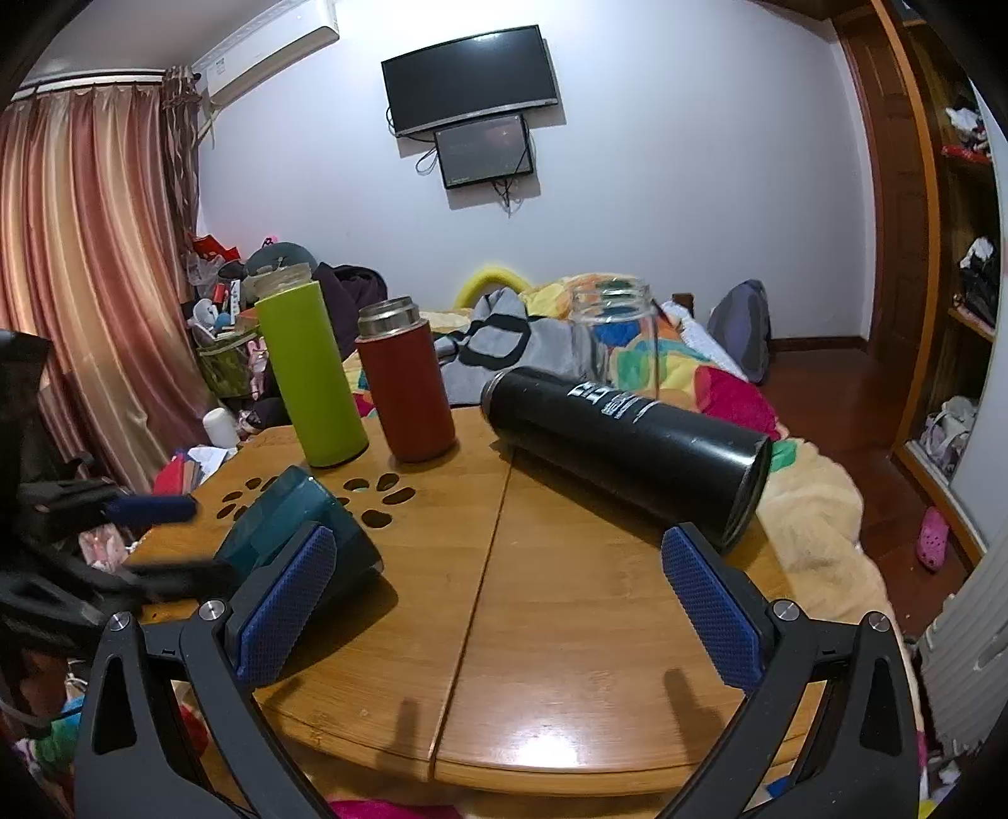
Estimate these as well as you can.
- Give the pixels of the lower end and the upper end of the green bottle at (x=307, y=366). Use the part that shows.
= (x=343, y=462) and (x=278, y=267)
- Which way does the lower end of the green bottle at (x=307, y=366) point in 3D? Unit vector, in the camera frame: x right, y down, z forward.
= [0.18, 0.90, 0.40]
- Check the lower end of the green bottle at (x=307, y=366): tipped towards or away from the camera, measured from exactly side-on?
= away
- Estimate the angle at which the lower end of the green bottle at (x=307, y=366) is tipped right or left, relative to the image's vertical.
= right by 18 deg
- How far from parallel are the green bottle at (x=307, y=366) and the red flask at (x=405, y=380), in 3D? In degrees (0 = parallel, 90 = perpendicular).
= 1 deg
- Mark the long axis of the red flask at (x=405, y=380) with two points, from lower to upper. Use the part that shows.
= (x=428, y=459) and (x=385, y=300)
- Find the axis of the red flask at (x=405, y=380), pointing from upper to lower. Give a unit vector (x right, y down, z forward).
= [0.17, 0.90, 0.40]
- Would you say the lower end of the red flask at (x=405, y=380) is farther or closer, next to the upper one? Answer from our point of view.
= farther
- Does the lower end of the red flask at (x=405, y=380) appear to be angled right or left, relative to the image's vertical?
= right
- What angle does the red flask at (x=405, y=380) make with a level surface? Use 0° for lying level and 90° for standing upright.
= 87 deg
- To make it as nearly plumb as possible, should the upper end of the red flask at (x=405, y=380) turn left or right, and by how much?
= turn it right by 1 deg
